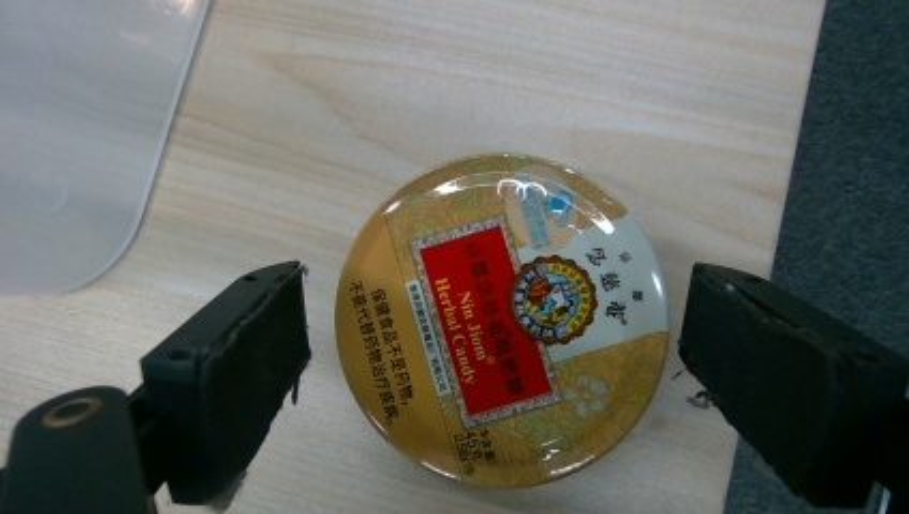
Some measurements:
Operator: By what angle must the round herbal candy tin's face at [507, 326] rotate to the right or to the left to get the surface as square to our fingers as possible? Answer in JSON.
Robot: {"turn": "right", "degrees": 4}
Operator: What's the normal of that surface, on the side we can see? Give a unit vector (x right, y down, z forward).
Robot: [-0.05, -0.04, -1.00]
